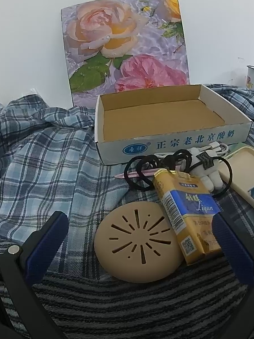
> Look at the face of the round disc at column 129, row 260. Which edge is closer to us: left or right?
right
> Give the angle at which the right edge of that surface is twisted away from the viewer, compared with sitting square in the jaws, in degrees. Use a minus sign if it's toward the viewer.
-7
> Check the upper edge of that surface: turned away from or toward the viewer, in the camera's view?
away
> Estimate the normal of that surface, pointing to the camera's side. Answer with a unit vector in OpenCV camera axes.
(-0.16, -0.76, -0.63)
